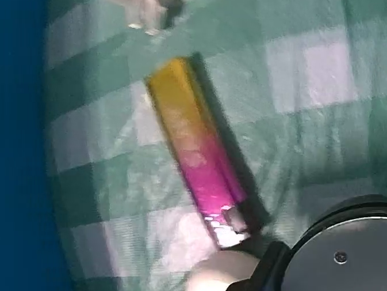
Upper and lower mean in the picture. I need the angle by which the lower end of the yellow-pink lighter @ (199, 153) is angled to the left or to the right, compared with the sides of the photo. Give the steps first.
Ends: lower (239, 242); upper (166, 61)
Result: to the right by 22°

